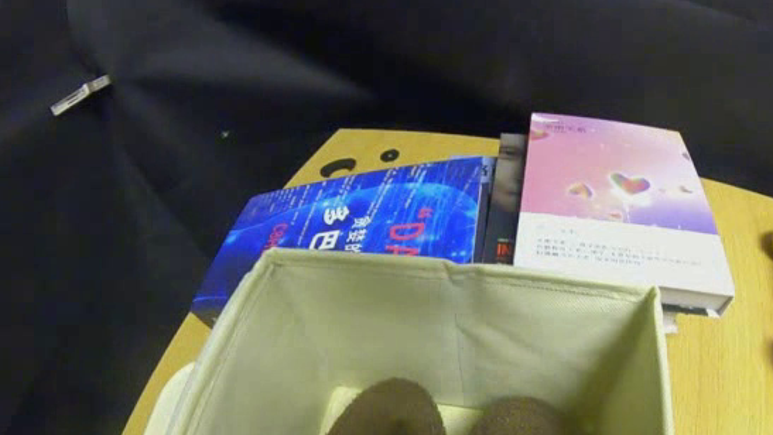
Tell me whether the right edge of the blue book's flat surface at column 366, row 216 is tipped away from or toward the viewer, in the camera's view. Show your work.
Normal (right, down, forward): [-0.40, -0.69, -0.61]
Result: Toward the viewer.

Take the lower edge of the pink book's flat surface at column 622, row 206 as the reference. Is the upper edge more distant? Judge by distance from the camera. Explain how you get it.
Normal (right, down, forward): [-0.17, -0.74, -0.65]
Result: Yes.

